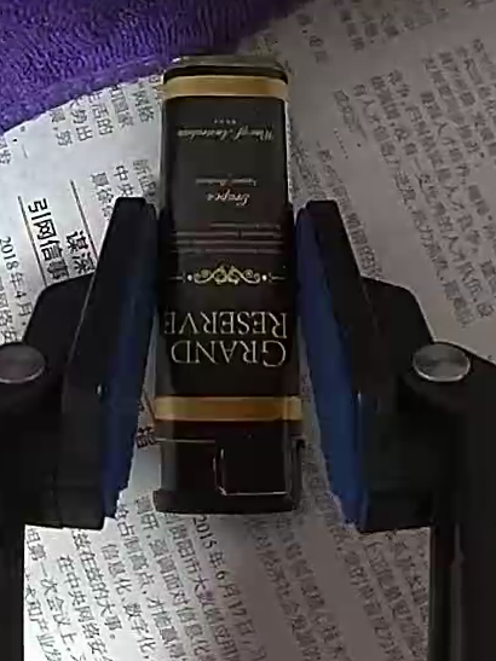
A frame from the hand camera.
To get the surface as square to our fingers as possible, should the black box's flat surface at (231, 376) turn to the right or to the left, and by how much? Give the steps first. Normal (right, down, forward): [0.06, -0.01, -1.00]
Fingers: [-0.04, -0.62, 0.78]
Result: turn it 1 degree left
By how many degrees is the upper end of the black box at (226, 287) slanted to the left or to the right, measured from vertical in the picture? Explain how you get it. Ends: upper (224, 57); lower (228, 515)
Result: 1 degree left
